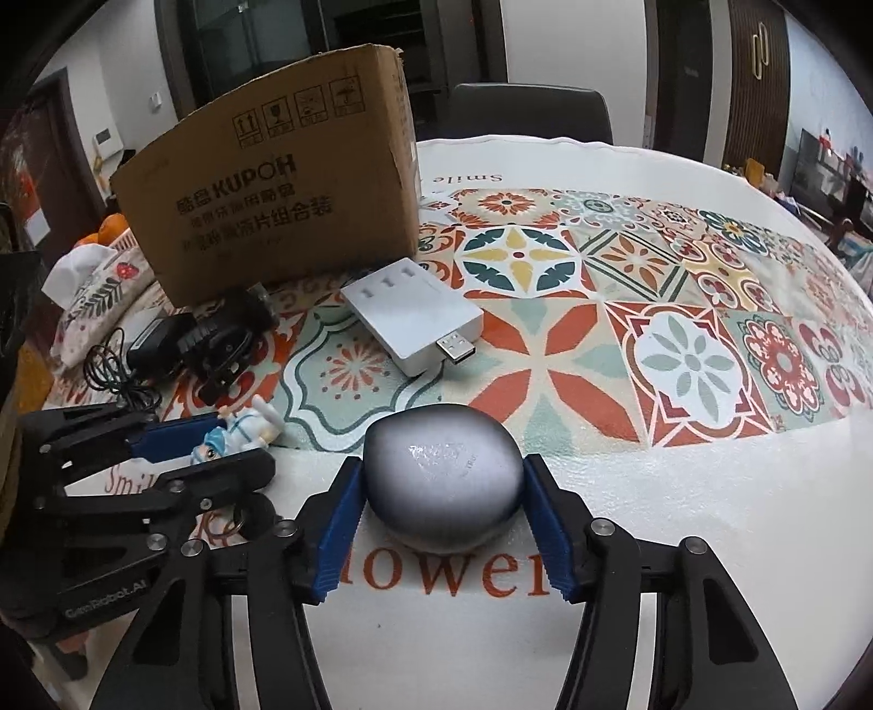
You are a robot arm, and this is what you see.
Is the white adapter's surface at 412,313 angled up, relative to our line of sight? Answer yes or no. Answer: yes
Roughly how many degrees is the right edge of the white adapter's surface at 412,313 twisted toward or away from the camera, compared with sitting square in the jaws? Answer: 7° toward
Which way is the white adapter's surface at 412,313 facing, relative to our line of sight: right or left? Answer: left
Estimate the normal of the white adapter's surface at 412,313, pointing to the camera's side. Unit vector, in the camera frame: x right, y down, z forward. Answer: [-0.12, -0.67, -0.73]
